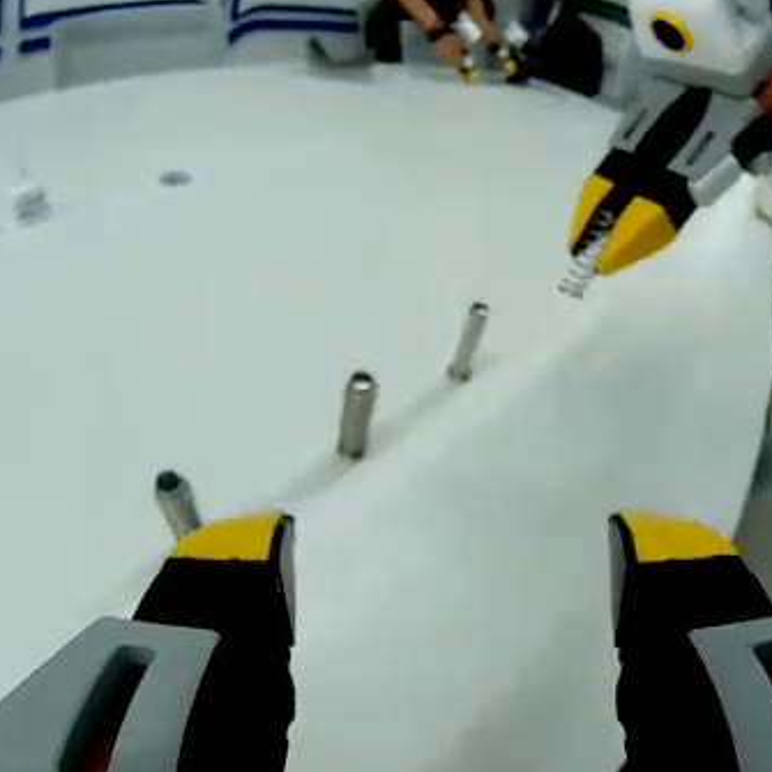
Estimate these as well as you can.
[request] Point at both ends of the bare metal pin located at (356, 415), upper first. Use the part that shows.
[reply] (364, 372) and (349, 458)
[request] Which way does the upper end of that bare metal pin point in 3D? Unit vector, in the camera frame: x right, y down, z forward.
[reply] (0.16, -0.68, -0.71)
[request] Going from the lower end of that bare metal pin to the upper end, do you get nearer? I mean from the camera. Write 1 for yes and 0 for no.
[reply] 1
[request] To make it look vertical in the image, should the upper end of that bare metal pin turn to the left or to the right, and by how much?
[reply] turn it left by 10 deg
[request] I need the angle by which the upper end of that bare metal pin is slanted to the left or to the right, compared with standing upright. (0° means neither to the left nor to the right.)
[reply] right by 1 deg
